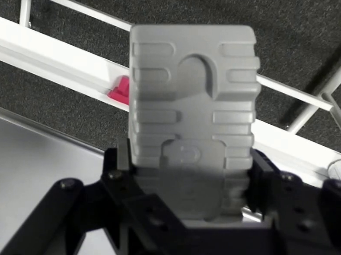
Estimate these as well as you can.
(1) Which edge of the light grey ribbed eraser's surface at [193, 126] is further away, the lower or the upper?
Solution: lower
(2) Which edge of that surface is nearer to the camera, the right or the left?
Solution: left
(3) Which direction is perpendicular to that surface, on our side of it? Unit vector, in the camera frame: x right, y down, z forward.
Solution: x=0.18, y=0.19, z=-0.97
